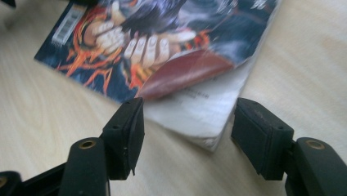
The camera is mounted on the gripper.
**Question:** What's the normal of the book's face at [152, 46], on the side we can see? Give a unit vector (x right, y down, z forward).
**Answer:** (-0.29, -0.26, -0.92)

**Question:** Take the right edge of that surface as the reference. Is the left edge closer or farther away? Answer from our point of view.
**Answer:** Farther away

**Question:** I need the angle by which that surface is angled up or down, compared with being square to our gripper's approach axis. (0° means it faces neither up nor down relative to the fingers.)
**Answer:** 33° up

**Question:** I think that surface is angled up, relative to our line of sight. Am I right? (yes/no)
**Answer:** Yes

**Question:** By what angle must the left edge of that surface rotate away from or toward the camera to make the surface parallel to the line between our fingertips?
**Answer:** Turn it 18° toward the camera

